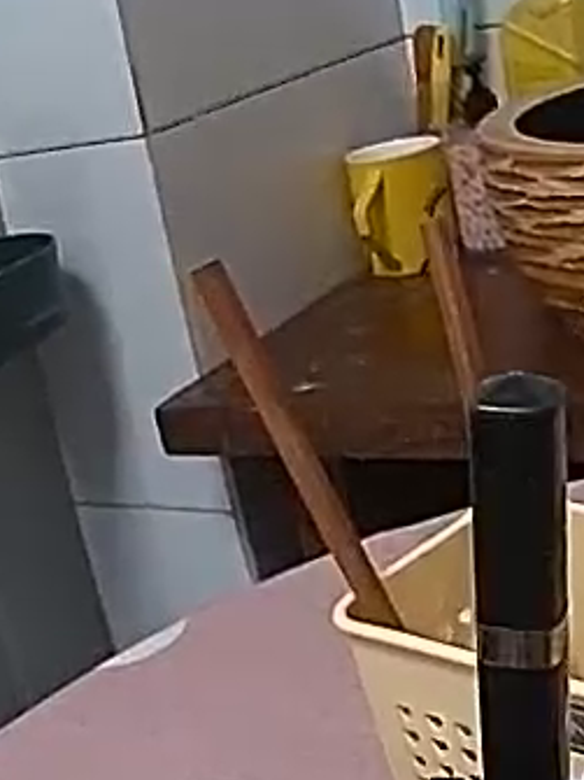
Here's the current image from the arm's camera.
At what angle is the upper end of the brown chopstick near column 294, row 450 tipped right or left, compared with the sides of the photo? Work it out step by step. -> Ends: upper column 201, row 264; lower column 391, row 635
Result: 27 degrees left.
